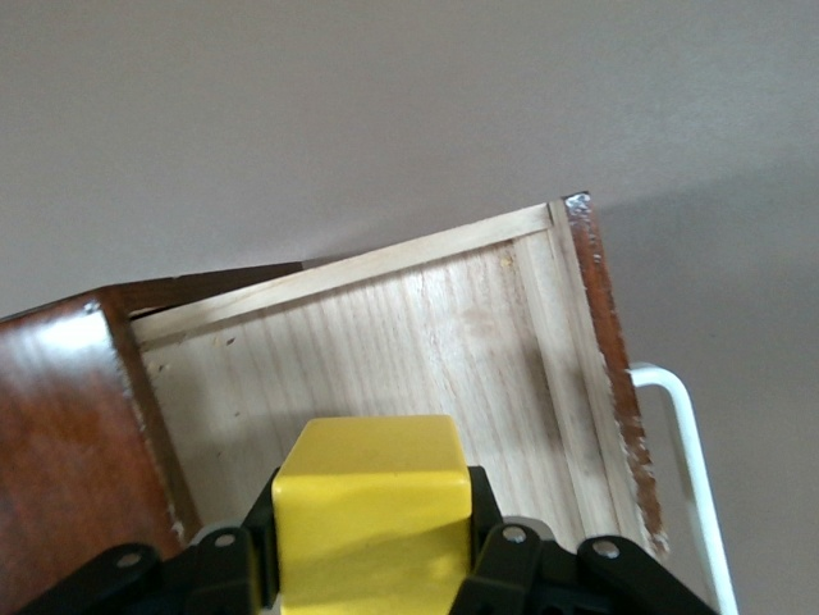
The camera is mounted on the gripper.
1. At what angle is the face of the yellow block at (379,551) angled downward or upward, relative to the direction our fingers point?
1 degree downward
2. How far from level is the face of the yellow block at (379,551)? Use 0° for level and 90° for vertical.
8 degrees
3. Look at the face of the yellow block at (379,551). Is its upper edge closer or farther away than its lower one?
Closer
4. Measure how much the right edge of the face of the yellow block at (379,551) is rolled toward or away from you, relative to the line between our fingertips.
1 degree away from me
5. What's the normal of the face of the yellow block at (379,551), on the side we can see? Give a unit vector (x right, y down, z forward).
(0.02, 0.12, -0.99)
